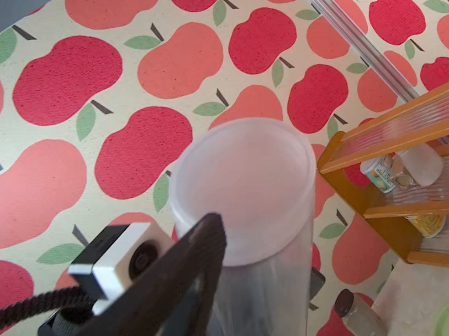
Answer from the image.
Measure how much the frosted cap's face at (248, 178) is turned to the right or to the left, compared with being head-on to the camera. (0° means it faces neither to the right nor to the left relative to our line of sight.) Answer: 13° left
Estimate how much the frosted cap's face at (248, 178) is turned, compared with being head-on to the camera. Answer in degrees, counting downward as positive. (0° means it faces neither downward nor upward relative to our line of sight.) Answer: -17
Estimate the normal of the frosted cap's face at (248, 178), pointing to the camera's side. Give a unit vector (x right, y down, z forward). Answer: [-0.27, -0.32, -0.91]
